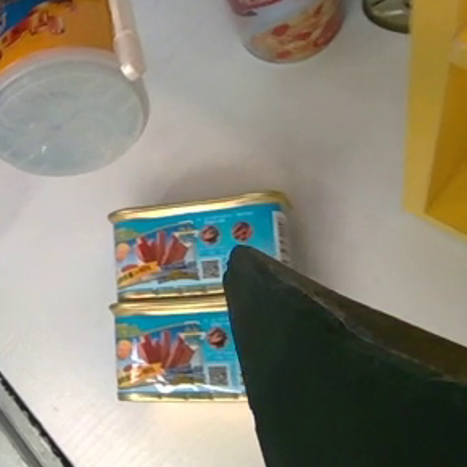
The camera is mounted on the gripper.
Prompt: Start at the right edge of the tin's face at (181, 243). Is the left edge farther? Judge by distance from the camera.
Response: yes

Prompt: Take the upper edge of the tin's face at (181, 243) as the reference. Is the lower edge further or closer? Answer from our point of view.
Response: closer

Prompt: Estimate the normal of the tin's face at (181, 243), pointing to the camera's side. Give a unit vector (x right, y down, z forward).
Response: [-0.19, -0.21, -0.96]

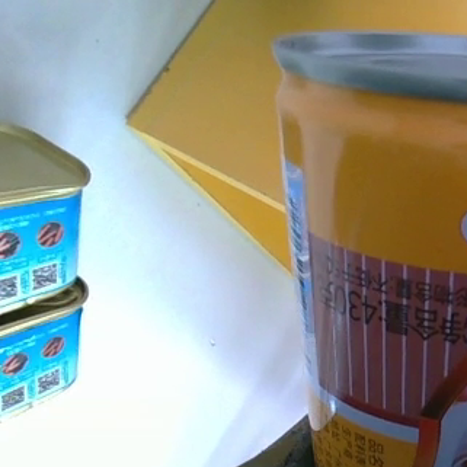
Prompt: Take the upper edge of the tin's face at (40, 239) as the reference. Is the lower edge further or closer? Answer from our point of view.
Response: further

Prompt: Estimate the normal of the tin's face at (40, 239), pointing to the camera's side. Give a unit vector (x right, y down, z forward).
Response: [0.75, 0.43, -0.50]

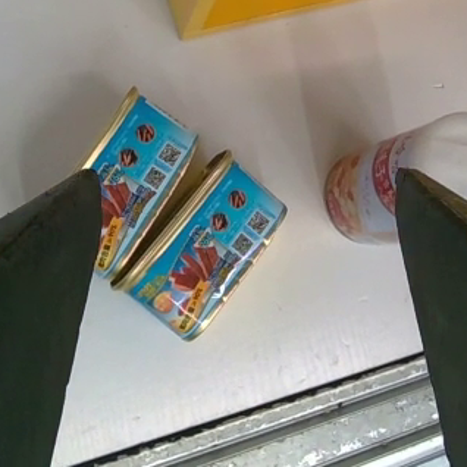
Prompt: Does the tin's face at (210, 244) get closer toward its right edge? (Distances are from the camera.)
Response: no

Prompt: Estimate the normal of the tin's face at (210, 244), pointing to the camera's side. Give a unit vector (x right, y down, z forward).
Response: [0.28, -0.01, -0.96]

